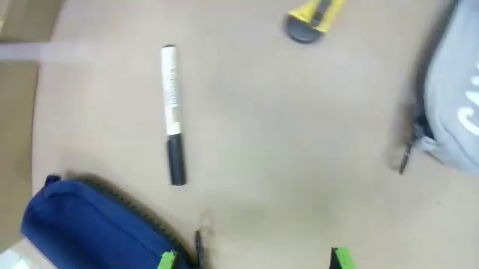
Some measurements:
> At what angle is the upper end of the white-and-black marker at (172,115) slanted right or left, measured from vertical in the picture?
4° left
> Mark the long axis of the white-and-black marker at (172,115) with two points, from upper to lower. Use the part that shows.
(168,45) and (179,185)
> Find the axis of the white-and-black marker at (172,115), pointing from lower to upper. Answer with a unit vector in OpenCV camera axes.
(-0.07, -1.00, 0.01)
